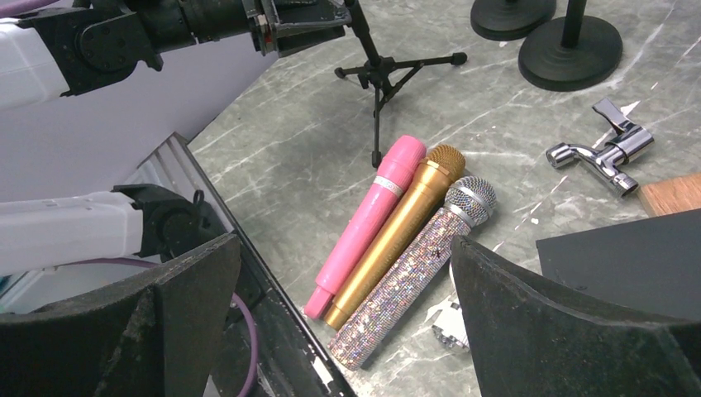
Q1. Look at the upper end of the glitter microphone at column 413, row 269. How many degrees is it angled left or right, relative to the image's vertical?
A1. 39 degrees right.

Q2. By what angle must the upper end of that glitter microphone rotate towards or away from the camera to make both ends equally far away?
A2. Turn it 1 degree towards the camera.

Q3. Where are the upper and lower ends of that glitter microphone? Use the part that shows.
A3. column 485, row 180 and column 339, row 361

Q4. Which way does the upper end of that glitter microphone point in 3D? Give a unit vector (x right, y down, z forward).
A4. [0.64, -0.77, 0.05]

